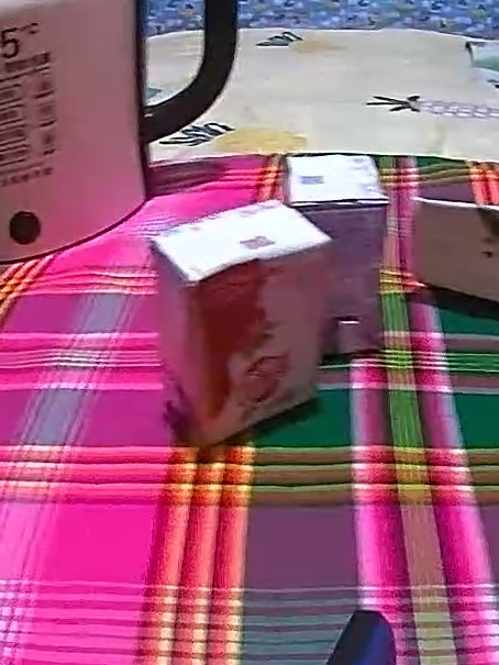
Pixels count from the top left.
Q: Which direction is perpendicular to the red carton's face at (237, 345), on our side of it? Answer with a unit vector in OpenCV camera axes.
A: x=0.49, y=0.49, z=-0.72
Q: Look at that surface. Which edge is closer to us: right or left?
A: left
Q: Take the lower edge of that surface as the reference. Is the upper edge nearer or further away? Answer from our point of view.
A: nearer
